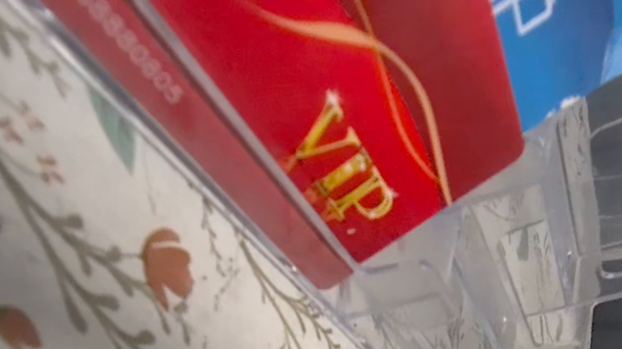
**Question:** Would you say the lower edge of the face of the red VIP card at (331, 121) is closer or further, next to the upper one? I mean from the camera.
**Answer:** further

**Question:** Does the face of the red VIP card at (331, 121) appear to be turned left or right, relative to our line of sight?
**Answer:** right

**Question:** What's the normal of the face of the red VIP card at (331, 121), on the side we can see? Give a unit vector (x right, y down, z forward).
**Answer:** [0.29, 0.62, -0.73]

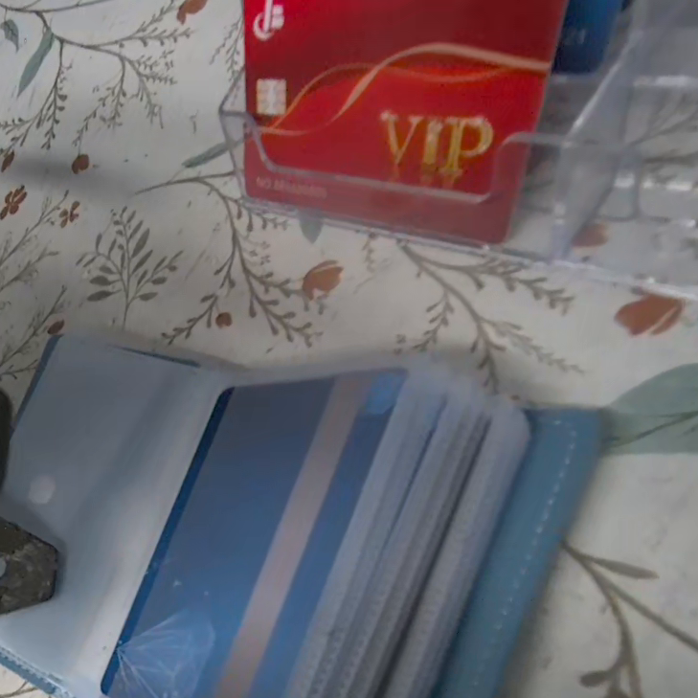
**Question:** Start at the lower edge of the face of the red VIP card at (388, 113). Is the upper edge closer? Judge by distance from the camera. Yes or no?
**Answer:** yes

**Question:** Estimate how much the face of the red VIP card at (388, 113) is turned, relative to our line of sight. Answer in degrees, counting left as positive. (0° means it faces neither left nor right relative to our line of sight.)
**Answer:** 34

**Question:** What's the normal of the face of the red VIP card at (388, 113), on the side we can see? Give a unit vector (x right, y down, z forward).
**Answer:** [-0.58, 0.37, -0.72]

